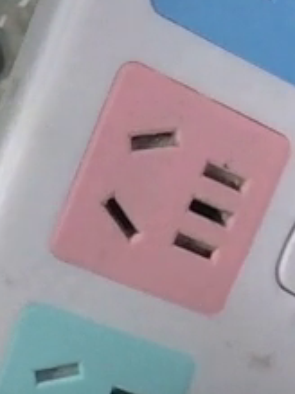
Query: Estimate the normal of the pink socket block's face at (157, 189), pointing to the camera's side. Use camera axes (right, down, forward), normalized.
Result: [0.26, 0.04, -0.96]
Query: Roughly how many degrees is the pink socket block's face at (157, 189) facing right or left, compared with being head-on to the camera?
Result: 16° right.
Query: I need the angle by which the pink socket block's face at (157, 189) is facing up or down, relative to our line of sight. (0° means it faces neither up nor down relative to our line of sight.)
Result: 2° down.
